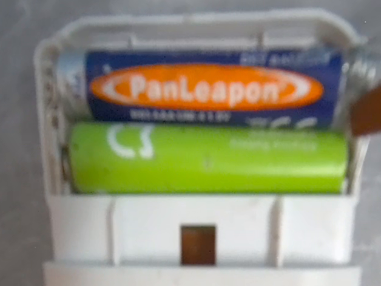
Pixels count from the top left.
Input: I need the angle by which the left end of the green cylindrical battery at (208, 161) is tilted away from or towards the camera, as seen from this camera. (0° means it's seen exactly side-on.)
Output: away by 1 degree
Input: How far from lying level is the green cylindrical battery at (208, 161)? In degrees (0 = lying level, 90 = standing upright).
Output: 4 degrees
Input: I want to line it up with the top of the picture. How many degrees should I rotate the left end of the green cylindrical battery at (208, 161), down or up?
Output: turn it down by 3 degrees
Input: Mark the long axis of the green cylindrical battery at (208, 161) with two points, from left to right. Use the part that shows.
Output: (68, 154) and (347, 168)
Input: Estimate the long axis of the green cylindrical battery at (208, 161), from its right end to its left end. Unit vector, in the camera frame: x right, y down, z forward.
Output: (-1.00, -0.04, 0.05)
